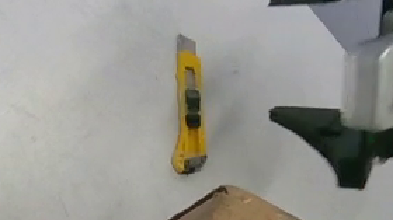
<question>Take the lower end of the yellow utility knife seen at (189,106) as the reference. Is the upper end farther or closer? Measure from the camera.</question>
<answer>Farther.</answer>
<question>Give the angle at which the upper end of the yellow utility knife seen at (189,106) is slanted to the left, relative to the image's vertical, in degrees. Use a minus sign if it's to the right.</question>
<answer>2</answer>
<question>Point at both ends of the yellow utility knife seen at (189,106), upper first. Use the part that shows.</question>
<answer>(187,35) and (192,174)</answer>
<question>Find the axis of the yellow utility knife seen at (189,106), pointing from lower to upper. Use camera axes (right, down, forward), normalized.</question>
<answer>x=-0.05, y=-0.81, z=0.59</answer>
